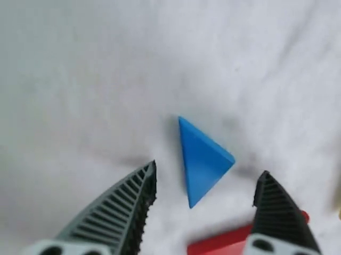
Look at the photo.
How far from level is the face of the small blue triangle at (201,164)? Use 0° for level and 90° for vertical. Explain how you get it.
Normal (right, down, forward): (0.00, 0.36, -0.93)
Up: (0.03, 0.35, -0.94)
Result: 2°
